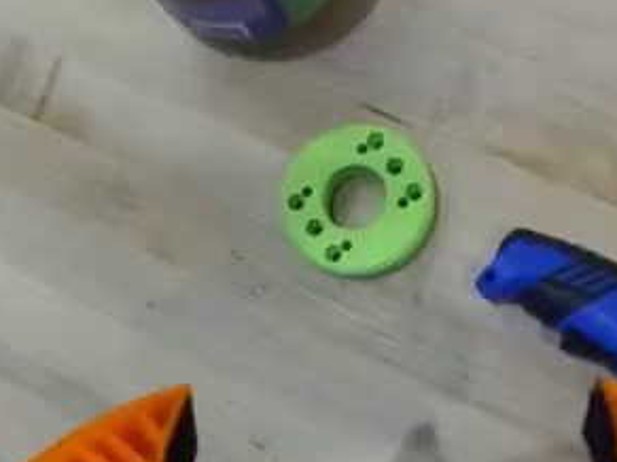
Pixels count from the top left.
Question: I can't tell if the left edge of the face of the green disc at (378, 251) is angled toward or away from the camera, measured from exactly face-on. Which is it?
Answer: Away

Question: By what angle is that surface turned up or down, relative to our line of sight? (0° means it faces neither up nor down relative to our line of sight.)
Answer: Up by 13°

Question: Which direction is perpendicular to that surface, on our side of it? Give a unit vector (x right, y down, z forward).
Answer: (-0.26, -0.25, -0.93)

